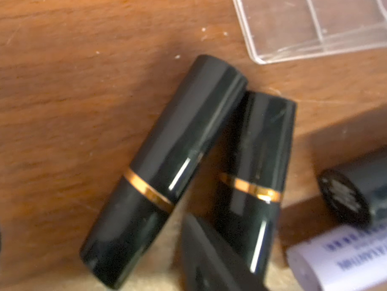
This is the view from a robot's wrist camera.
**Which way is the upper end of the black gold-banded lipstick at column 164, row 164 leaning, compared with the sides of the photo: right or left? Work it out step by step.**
Ends: upper column 228, row 64; lower column 94, row 275
Result: Right

